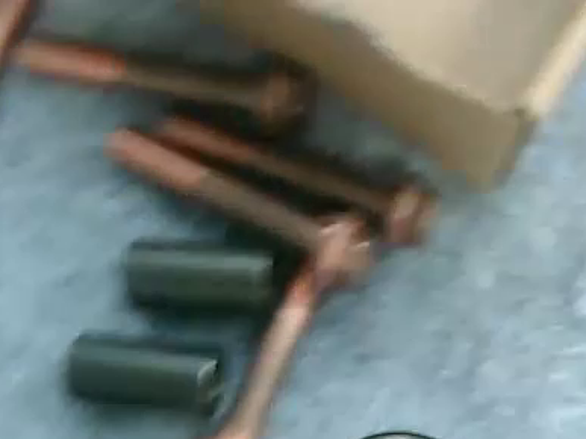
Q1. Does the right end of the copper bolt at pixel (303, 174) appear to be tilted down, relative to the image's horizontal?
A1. yes

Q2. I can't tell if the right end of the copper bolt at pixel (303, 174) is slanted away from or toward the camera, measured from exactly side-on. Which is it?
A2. toward

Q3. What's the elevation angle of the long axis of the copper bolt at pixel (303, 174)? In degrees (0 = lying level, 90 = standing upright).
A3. 8°

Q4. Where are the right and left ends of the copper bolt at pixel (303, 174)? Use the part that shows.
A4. (432, 220) and (159, 123)

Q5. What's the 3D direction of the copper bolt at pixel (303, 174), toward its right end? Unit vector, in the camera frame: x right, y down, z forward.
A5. x=0.89, y=0.30, z=-0.34

